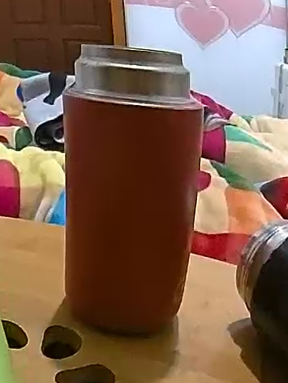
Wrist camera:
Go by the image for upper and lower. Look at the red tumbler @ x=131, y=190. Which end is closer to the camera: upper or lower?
Upper

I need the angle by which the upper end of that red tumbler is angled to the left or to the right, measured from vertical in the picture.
2° right

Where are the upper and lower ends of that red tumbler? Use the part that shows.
x=130, y=46 and x=118, y=336

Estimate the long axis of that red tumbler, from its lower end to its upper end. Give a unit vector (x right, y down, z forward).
(0.09, -0.95, -0.30)

